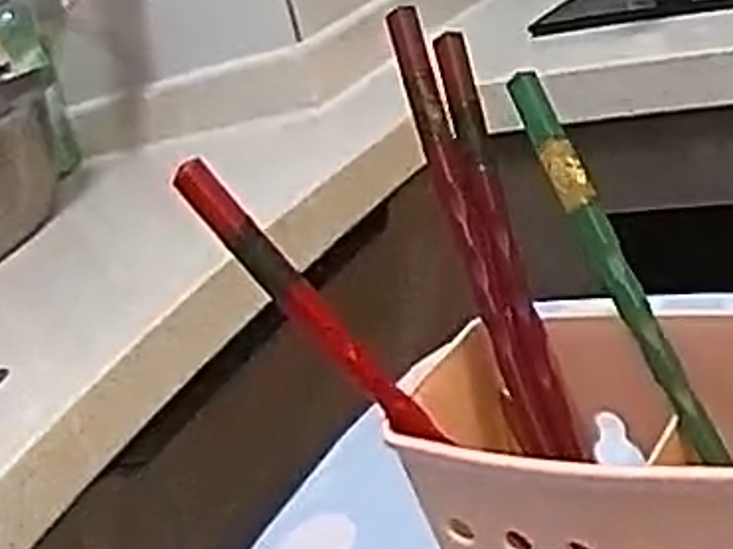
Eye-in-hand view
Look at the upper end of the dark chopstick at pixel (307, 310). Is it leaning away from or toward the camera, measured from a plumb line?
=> Away from the camera
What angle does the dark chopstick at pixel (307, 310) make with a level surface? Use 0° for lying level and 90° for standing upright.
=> 67°
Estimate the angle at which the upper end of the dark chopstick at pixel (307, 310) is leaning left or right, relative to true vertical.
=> 21° left
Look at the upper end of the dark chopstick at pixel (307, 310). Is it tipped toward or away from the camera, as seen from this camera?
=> Toward the camera
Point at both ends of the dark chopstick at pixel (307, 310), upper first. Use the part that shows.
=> (180, 165) and (442, 449)
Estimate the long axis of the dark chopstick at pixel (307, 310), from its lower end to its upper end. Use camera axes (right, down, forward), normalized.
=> (-0.68, -0.70, -0.21)
